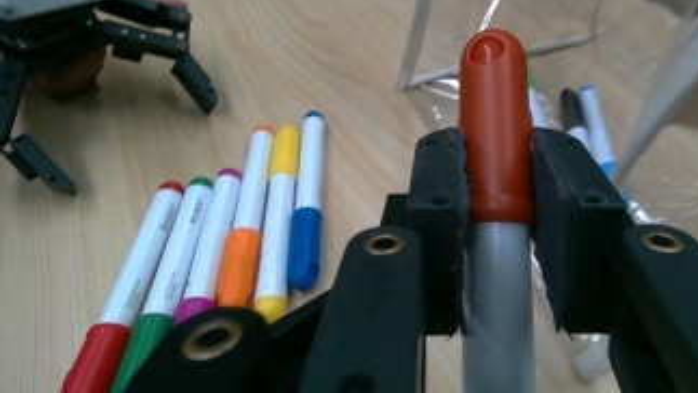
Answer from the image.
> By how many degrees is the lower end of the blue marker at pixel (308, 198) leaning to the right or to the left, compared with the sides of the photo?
to the left by 4 degrees
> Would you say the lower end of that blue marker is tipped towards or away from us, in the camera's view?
towards us
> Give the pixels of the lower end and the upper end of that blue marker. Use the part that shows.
(301, 290) and (315, 111)
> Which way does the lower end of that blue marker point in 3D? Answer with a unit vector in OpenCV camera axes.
(0.01, 0.77, -0.64)
